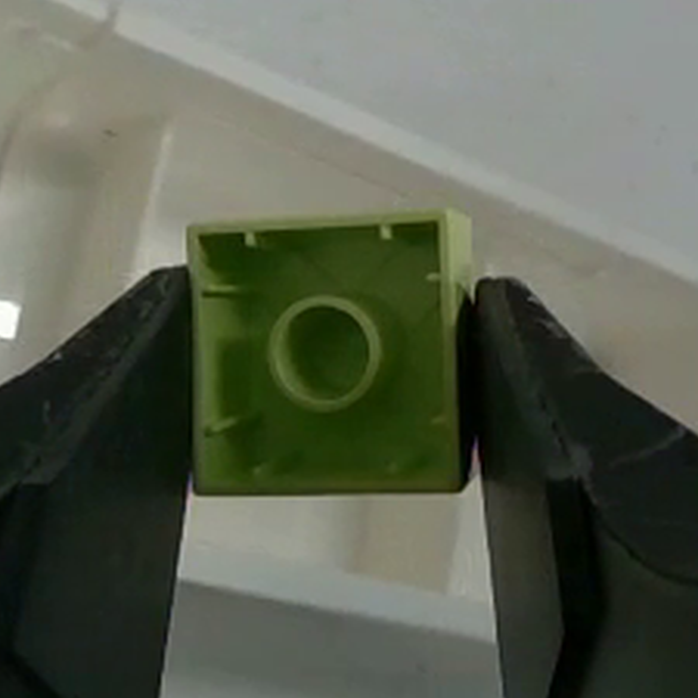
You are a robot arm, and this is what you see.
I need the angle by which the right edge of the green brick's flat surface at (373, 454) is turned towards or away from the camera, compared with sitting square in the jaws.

towards by 6 degrees

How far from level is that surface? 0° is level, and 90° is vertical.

41 degrees

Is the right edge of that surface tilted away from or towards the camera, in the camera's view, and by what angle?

towards by 8 degrees

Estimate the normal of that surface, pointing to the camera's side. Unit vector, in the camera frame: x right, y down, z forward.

x=-0.15, y=-0.12, z=-0.98

